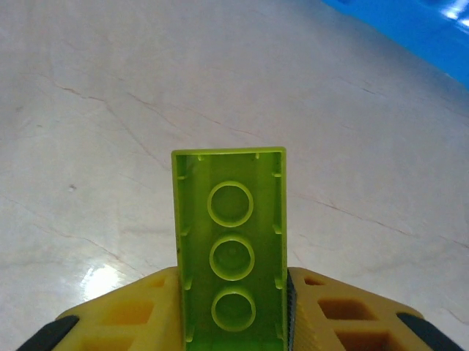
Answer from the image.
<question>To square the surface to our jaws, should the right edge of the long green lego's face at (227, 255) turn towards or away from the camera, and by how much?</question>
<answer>Turn it 1° towards the camera.</answer>
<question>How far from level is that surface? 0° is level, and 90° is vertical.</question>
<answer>1°.</answer>
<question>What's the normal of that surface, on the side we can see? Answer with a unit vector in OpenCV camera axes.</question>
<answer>(0.01, 0.04, -1.00)</answer>
